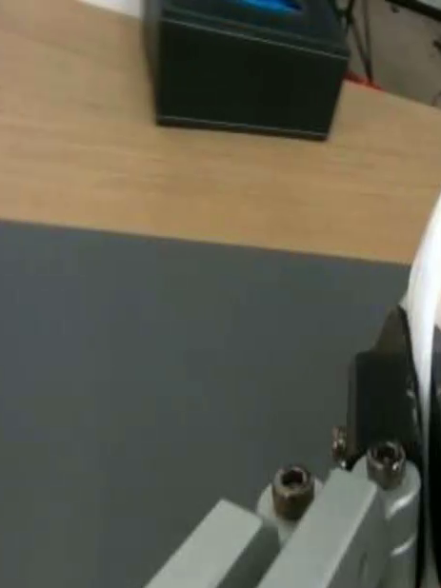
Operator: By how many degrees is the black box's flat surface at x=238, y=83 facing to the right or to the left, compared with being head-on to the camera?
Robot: Right by 11 deg.
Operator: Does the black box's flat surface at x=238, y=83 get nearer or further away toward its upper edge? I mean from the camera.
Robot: Nearer.
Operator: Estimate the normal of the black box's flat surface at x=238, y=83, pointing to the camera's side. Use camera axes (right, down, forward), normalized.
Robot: x=0.16, y=0.81, z=-0.57
